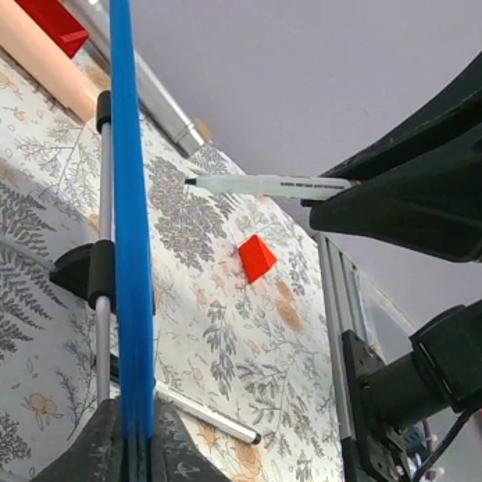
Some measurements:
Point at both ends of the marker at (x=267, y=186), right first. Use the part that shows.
(x=352, y=191) and (x=185, y=181)

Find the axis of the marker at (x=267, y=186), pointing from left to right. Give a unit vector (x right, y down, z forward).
(0.98, 0.06, 0.20)

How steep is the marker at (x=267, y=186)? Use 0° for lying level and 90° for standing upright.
36 degrees

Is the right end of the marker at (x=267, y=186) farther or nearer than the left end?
farther

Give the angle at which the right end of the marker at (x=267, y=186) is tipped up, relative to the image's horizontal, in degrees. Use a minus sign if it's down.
-3

